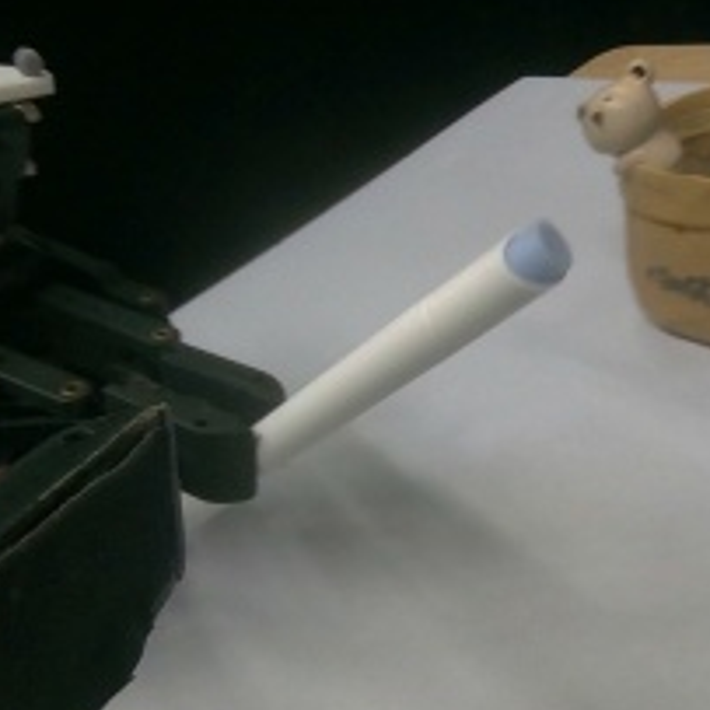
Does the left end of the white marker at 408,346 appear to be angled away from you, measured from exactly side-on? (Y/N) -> Y
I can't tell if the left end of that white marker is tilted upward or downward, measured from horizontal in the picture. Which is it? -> Down.
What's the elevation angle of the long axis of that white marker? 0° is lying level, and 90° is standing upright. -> 23°.
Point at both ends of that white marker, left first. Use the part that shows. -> 252,455 and 562,238
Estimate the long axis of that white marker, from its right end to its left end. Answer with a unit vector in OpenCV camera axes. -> [-0.61, 0.46, 0.65]
